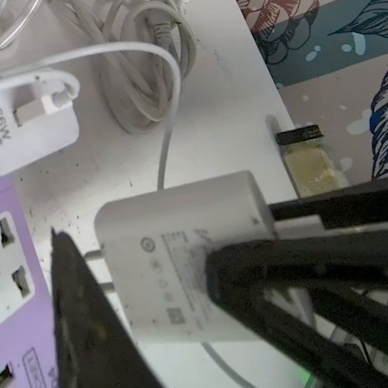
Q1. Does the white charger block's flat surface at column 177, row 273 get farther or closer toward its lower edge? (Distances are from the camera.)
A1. farther

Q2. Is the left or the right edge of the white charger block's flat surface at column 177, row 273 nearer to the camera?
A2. right

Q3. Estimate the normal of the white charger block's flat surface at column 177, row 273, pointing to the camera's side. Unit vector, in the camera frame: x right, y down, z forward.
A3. [-0.10, 0.31, -0.94]

